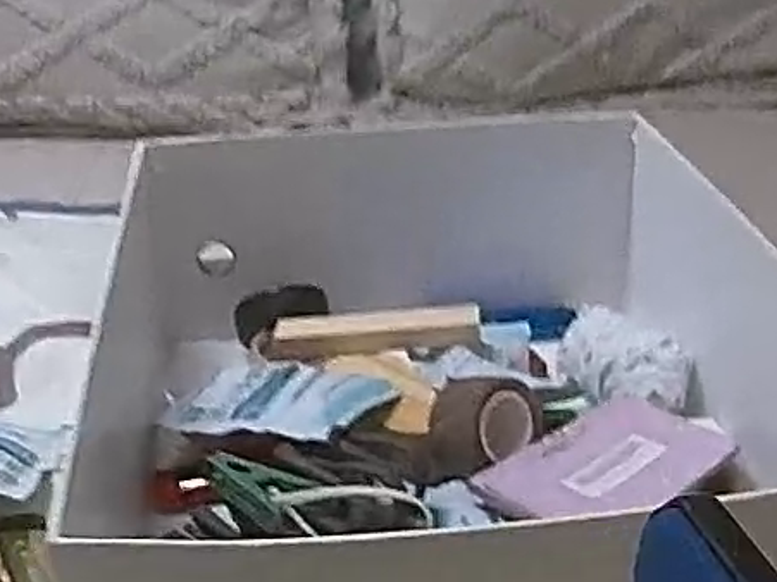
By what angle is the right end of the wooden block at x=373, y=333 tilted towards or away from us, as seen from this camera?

towards by 6°

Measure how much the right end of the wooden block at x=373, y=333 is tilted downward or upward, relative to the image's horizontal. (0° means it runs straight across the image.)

up by 5°

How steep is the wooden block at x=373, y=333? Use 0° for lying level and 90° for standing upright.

7°

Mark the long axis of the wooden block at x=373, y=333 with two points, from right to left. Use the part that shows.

x=480, y=324 and x=265, y=341

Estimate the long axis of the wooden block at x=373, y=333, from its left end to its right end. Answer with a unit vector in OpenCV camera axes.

(0.99, -0.08, -0.09)

